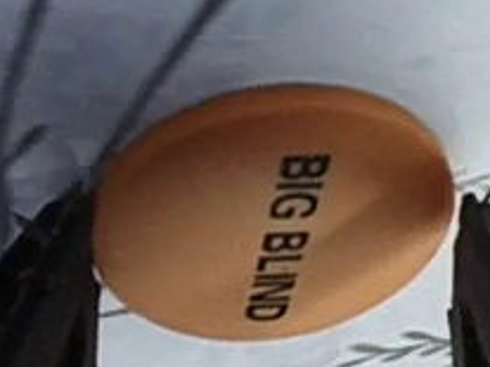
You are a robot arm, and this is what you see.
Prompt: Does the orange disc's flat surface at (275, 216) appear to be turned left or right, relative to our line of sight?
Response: Right.

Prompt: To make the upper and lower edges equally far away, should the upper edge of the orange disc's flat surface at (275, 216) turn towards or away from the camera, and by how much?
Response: Turn it 45 degrees away from the camera.

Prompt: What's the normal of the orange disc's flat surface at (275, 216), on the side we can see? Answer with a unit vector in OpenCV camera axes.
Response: x=0.12, y=0.67, z=-0.73

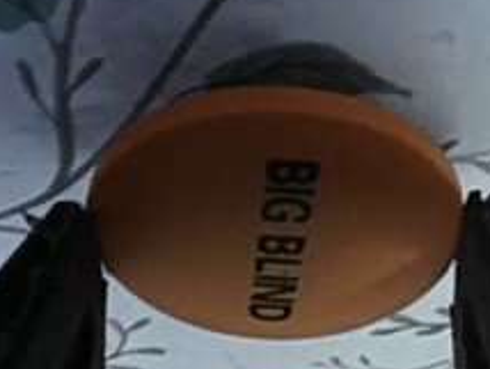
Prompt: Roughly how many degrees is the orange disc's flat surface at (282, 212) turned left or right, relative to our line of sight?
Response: 3 degrees left.

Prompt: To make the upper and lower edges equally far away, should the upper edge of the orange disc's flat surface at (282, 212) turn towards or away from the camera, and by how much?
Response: Turn it 43 degrees away from the camera.

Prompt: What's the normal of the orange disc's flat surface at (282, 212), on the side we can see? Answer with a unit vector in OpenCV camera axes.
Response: x=-0.08, y=0.65, z=-0.75

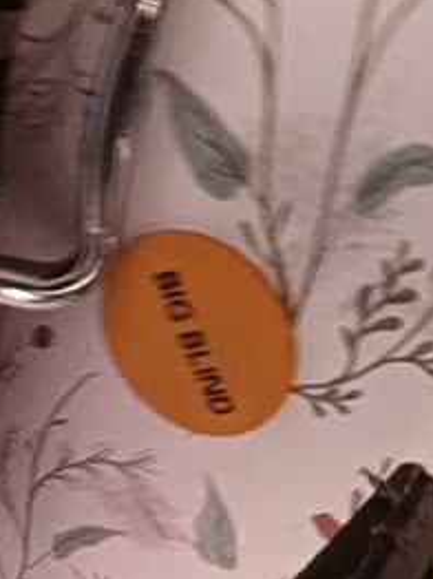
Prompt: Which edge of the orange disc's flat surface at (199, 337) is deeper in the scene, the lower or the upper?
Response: Lower.

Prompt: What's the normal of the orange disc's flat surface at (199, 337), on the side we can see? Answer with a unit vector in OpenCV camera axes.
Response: x=-0.38, y=0.37, z=-0.85

